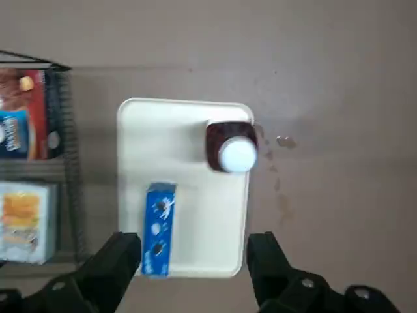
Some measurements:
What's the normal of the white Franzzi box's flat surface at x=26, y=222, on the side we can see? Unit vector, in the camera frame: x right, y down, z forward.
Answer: [0.03, 0.13, -0.99]
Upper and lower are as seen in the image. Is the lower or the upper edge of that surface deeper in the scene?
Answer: lower
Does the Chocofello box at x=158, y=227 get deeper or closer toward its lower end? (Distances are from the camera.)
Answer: deeper
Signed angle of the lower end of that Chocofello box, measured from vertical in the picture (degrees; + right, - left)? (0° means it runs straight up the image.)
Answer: -4
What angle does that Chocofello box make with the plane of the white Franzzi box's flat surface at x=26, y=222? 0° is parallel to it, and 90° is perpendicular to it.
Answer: 0 degrees
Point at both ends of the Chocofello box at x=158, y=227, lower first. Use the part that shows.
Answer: x=154, y=276 and x=161, y=182
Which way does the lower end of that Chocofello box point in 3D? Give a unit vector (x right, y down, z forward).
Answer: [-0.10, 0.99, 0.13]
